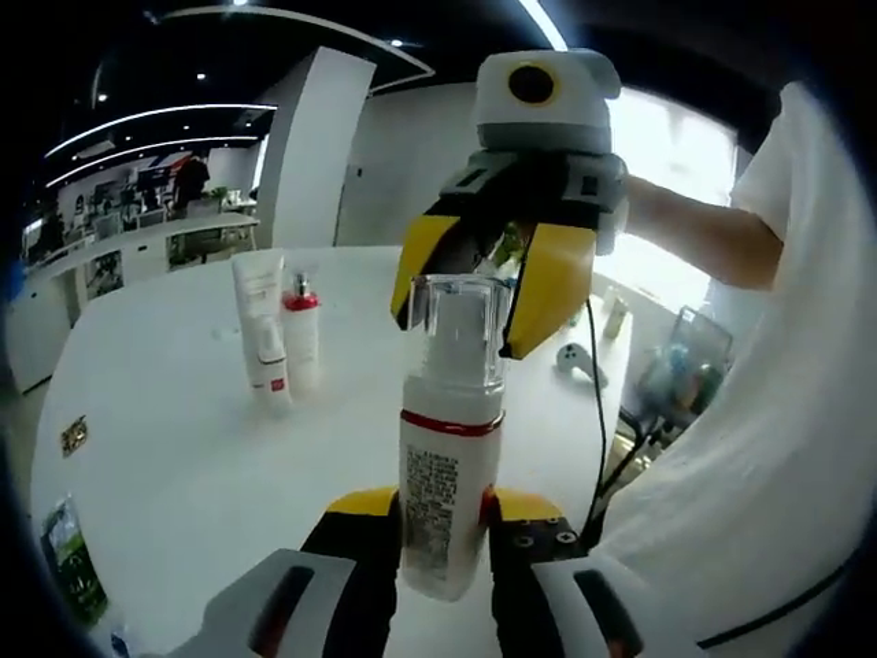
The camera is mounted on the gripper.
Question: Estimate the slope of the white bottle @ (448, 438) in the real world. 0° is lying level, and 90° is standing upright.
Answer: 61°

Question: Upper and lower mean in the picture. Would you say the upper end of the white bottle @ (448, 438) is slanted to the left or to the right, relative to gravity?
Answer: left

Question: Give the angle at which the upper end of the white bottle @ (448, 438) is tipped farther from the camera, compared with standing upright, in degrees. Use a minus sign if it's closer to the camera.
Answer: 24

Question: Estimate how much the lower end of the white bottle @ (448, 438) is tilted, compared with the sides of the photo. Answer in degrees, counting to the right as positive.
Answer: -3

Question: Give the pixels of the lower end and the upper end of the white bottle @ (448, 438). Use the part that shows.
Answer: (438, 599) and (456, 274)

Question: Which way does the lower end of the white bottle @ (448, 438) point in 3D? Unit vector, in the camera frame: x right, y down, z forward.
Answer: x=-0.05, y=1.00, z=-0.05

